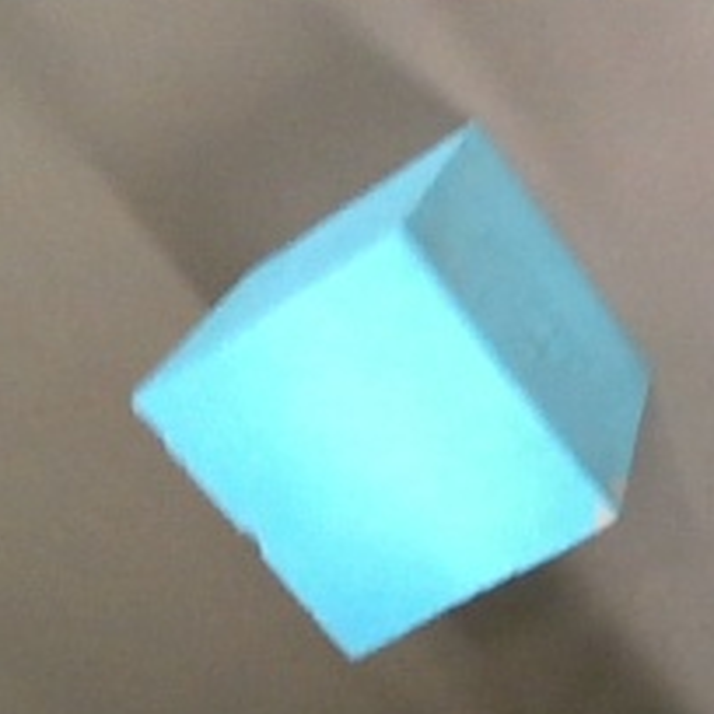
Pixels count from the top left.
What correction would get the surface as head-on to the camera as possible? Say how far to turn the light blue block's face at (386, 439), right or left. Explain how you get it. Normal (right, down, forward): (-0.25, 0.43, -0.87)
Result: Turn it right by 15 deg
